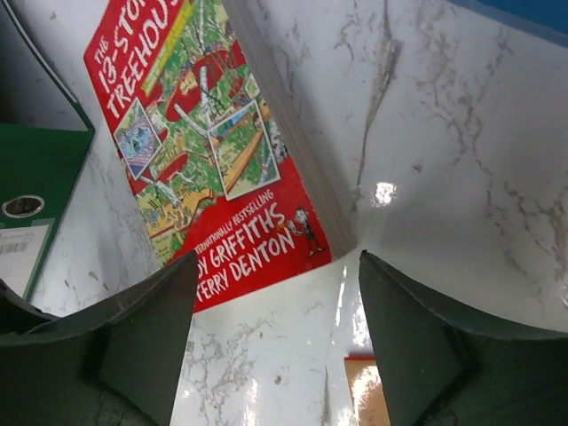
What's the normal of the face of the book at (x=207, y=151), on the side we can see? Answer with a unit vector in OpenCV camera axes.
(-0.59, 0.15, -0.79)

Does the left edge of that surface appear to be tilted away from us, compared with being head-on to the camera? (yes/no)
yes

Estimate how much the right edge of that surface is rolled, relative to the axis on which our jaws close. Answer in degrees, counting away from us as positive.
-37

